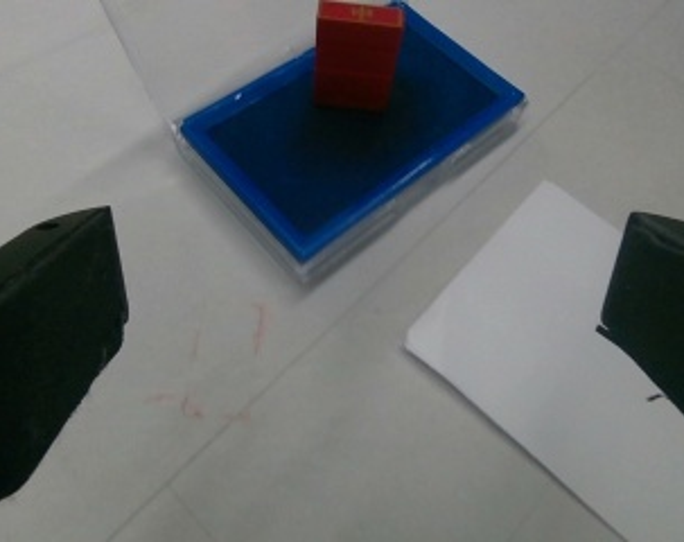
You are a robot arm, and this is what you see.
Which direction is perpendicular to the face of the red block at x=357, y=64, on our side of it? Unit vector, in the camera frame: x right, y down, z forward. x=-0.08, y=0.89, z=-0.45
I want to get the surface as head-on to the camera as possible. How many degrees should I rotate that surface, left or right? Turn it right by 4°
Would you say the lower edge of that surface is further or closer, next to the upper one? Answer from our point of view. Further
